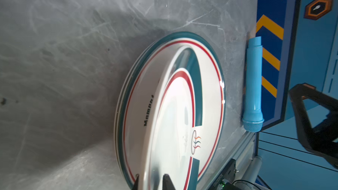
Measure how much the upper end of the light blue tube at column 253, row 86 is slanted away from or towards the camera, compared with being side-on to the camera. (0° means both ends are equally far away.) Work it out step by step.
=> Ends: upper column 254, row 37; lower column 252, row 132
Axis, lower to upper (right, down, forward): x=-0.13, y=-0.98, z=-0.13
Result: Towards by 8°.
